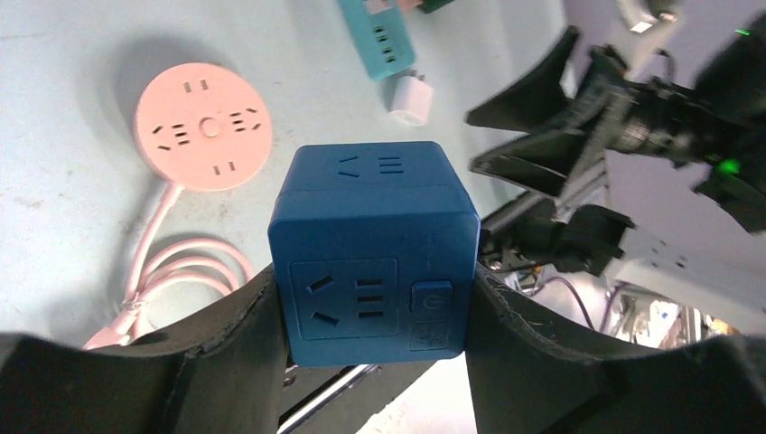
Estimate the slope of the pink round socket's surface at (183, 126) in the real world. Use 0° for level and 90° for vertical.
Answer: 0°.
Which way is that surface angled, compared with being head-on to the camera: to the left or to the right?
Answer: Right.
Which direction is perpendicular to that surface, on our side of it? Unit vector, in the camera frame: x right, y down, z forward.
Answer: (0.60, 0.04, -0.80)
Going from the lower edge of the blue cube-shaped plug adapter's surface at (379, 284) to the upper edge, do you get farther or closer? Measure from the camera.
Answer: Closer.
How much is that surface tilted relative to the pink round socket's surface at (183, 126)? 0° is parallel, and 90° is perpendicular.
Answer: 39°.
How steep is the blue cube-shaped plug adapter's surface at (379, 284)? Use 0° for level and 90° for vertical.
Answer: 39°.
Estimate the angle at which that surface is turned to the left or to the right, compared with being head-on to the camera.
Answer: Right by 3°.
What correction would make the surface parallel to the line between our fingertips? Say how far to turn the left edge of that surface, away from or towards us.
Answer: Turn it away from us by 3°.
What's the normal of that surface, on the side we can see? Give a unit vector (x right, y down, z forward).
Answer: (0.05, 0.43, -0.90)
